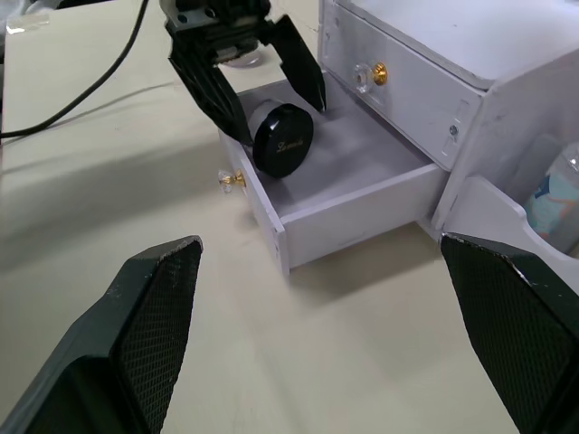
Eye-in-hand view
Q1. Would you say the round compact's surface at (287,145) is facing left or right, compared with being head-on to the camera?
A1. right

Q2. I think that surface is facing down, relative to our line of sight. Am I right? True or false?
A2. true

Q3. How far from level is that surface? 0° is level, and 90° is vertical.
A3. 89 deg

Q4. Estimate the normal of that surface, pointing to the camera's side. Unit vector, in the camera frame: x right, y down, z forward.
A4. (0.69, 0.53, -0.49)

